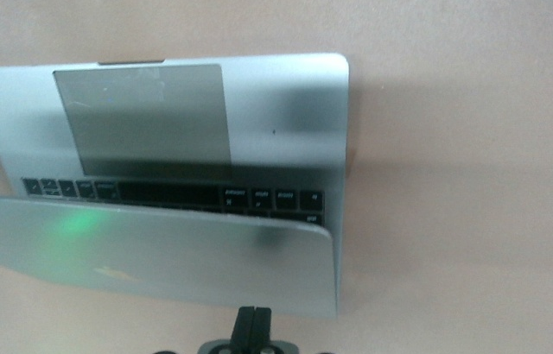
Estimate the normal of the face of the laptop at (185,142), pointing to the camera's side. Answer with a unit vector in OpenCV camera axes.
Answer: x=-0.23, y=0.34, z=-0.91
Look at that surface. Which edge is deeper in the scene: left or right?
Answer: Left.
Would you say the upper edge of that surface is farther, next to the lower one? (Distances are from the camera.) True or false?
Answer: False.
